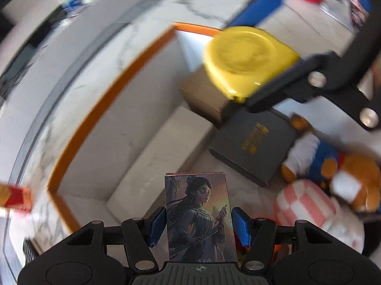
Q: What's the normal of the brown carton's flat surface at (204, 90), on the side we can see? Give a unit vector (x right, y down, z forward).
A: x=-0.25, y=-0.29, z=-0.92
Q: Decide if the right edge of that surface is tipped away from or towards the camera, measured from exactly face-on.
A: towards the camera
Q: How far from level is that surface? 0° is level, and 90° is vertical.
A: 5 degrees
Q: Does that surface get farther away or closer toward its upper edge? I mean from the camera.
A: farther away
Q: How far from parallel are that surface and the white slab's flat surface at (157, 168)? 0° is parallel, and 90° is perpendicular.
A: 4 degrees
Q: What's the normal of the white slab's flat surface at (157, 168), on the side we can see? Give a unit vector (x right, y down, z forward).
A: x=-0.27, y=-0.35, z=-0.90
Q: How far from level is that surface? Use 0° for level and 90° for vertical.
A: 1 degree
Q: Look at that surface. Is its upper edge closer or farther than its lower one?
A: farther
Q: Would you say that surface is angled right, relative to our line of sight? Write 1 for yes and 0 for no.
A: 0
